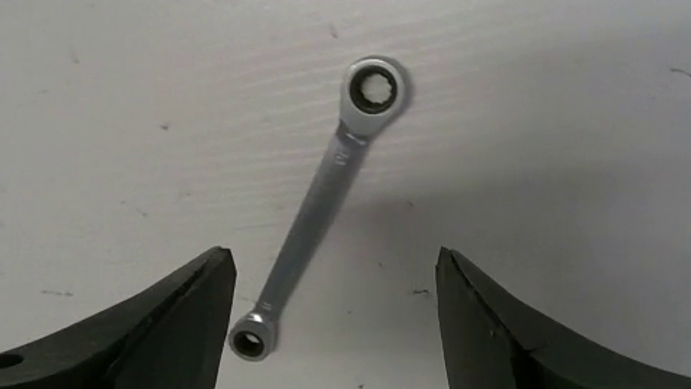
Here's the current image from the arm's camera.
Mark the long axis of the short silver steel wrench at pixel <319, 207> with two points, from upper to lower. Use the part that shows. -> <393, 59> and <244, 359>
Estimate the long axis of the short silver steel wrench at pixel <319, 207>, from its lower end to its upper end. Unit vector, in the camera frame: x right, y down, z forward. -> x=0.42, y=-0.81, z=-0.42
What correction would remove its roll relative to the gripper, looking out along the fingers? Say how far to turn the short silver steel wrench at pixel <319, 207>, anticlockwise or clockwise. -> Turn it anticlockwise by 27°
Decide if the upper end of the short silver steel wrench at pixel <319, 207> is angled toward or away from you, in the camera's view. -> Toward me
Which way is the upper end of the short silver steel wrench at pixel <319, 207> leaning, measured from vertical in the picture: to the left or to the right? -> To the right
